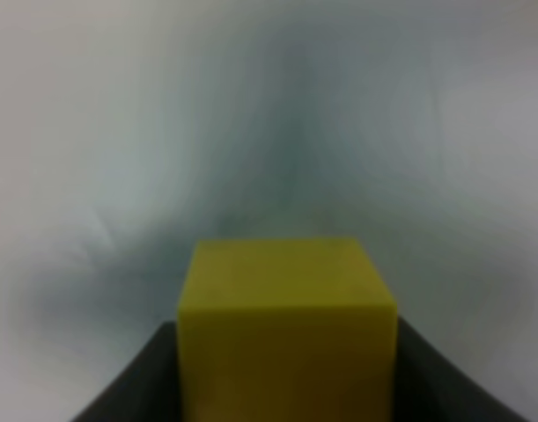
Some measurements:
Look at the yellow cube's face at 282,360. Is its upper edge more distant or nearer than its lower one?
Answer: Nearer
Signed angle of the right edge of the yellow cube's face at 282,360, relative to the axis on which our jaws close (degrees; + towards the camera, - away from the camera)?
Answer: -2
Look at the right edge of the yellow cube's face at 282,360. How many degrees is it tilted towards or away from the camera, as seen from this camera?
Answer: 5 degrees away from the camera
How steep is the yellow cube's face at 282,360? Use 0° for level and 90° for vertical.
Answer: 6 degrees
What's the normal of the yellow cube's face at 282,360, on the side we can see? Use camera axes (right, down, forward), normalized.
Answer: (0.06, 0.18, -0.98)
